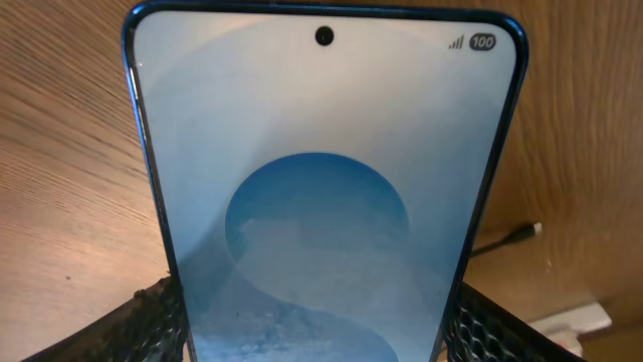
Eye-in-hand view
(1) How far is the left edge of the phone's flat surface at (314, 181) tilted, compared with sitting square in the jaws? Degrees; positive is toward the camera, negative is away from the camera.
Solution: -1
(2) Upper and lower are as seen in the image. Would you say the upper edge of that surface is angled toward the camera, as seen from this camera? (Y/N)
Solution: Y
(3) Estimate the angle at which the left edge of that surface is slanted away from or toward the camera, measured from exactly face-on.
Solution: 3 deg away from the camera
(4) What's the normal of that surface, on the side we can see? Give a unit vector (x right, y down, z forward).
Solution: [-0.02, 0.43, -0.90]
